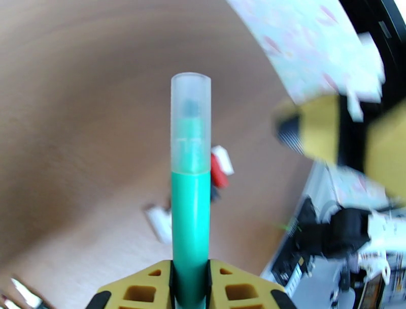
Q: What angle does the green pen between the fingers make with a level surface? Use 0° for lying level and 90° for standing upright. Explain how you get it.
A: Ends: lower (189, 308); upper (192, 72)
Axis, upper to lower (right, down, forward): (-0.02, 1.00, 0.06)
Up: (0.62, -0.23, -0.75)
Result: 17 degrees
